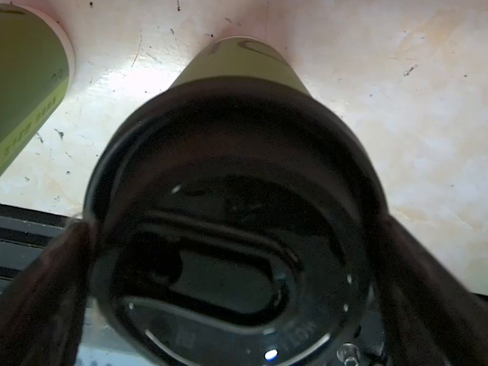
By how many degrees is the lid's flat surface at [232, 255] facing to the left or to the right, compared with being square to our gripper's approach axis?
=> 2° to the left.
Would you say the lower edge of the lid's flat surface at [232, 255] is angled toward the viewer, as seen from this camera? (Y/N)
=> N
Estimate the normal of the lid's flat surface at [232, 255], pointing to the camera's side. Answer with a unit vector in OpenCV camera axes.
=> (0.02, 0.56, -0.83)
